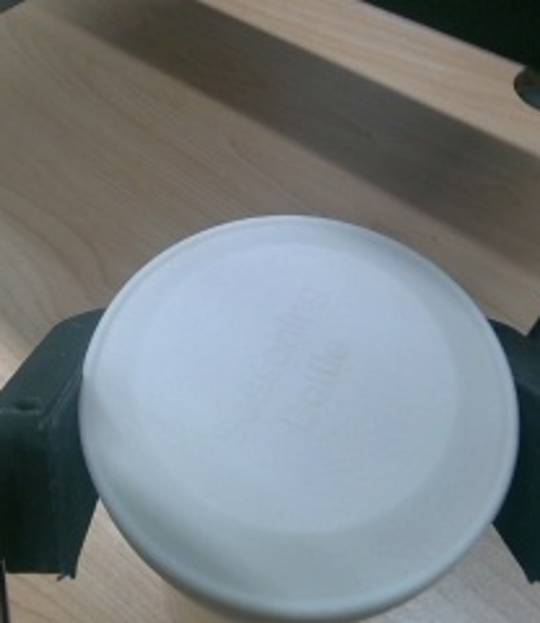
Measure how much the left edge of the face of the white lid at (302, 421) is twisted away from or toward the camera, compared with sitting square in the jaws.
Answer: away from the camera by 3 degrees
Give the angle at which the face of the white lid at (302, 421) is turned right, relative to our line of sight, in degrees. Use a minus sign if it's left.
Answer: 4
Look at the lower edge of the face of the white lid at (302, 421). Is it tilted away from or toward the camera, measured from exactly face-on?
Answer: toward the camera
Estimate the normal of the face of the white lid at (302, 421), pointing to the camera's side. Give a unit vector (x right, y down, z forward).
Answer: [0.02, -0.57, -0.82]
